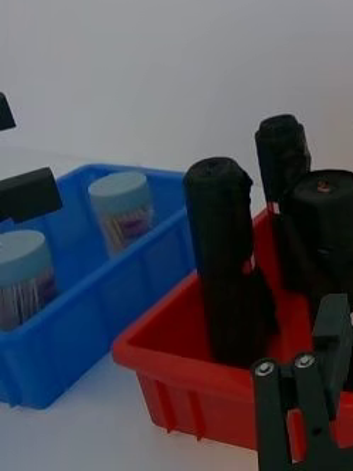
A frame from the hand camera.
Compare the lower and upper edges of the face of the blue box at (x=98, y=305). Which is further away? lower
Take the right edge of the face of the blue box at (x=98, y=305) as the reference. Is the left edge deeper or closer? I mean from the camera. closer
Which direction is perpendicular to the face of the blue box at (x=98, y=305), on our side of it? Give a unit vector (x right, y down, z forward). x=0.79, y=0.24, z=-0.56
